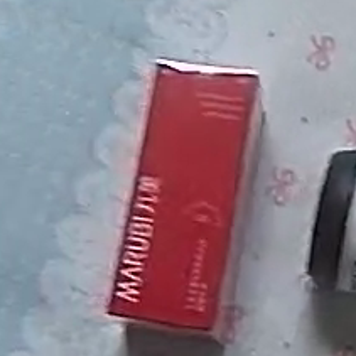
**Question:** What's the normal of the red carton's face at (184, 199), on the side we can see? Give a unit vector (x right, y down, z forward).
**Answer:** (-0.14, -0.29, -0.95)

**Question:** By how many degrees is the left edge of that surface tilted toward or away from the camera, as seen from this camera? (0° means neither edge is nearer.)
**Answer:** 8 deg away

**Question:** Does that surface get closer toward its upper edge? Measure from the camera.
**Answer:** no

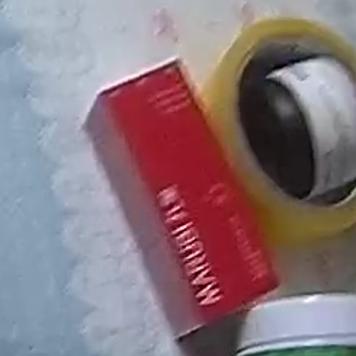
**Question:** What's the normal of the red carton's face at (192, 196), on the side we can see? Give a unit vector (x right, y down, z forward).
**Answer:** (0.31, -0.30, -0.90)

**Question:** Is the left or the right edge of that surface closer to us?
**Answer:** left

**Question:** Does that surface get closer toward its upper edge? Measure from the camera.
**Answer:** no

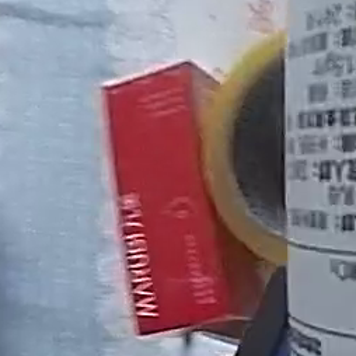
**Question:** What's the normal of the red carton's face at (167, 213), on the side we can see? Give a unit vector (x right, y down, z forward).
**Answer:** (-0.45, -0.18, -0.87)

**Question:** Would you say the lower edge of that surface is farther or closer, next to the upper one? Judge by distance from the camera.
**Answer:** closer

